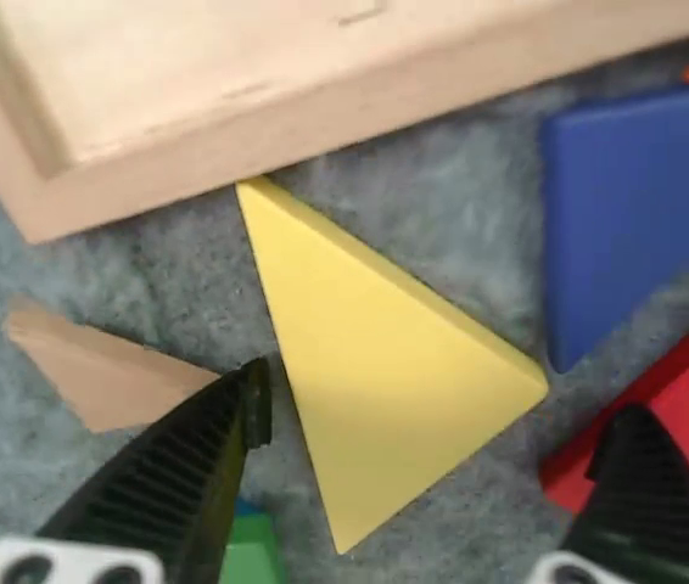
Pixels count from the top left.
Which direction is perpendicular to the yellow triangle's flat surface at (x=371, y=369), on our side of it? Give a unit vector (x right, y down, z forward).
(-0.07, 0.49, -0.87)
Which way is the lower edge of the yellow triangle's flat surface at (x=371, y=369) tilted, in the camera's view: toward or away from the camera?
away from the camera
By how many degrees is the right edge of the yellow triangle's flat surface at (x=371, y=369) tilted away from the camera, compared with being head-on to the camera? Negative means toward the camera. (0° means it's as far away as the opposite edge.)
-3
